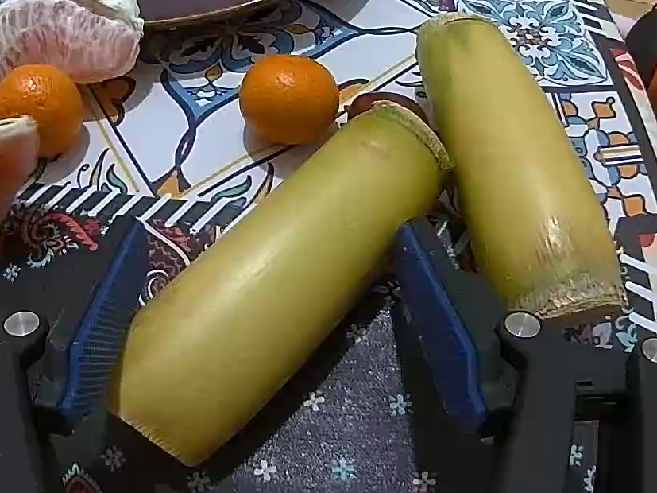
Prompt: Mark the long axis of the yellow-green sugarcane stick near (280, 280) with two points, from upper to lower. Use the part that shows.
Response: (418, 118) and (132, 429)

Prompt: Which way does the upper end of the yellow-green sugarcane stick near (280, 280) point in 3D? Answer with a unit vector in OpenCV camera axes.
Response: x=0.58, y=-0.69, z=0.43

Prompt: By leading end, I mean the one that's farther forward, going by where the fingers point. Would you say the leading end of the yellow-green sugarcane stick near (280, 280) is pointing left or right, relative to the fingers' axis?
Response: Right

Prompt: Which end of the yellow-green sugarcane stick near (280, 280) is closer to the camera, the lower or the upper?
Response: Lower

